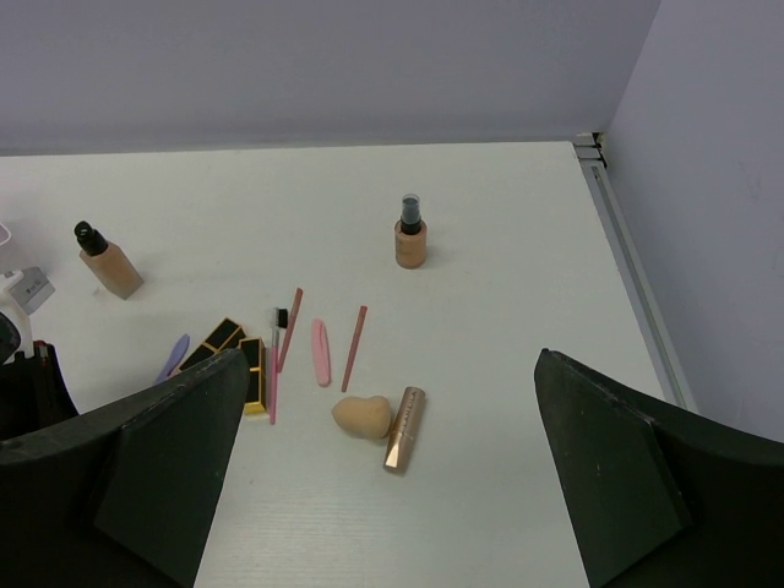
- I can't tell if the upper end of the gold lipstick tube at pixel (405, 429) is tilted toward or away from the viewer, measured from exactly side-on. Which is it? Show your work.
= Ends: upper (417, 388); lower (392, 471)
Axis, lower to upper (right, down, forward): [0.30, -0.79, 0.53]
Result: Away from the viewer
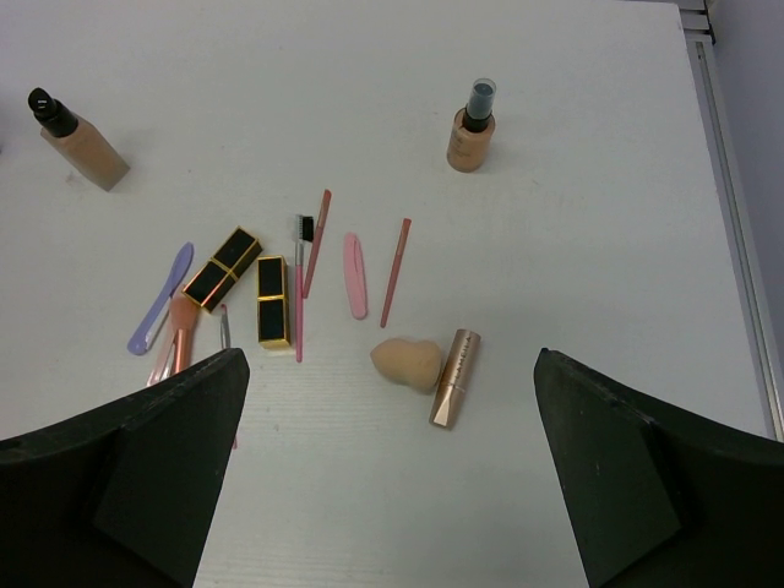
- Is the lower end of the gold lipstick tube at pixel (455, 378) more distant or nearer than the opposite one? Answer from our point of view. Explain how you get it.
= Ends: lower (440, 426); upper (470, 331)
Axis, upper to lower (right, down, forward): [-0.33, 0.90, -0.27]
Result: Nearer
